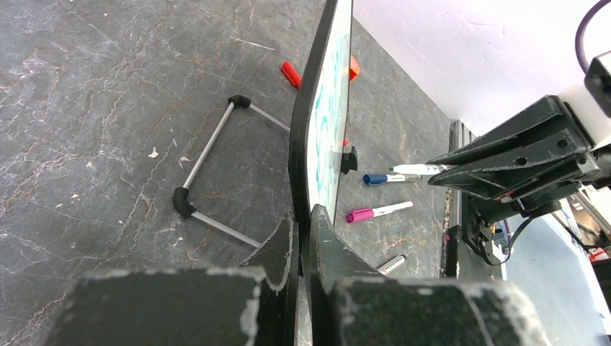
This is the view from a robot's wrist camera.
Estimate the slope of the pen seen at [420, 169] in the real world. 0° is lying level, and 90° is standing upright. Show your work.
Ends: right [452, 169]; left [389, 169]
Axis, left to right (right, down, forward): x=0.94, y=-0.01, z=0.35
Up: x=0.57, y=-0.47, z=-0.67
Result: 18°

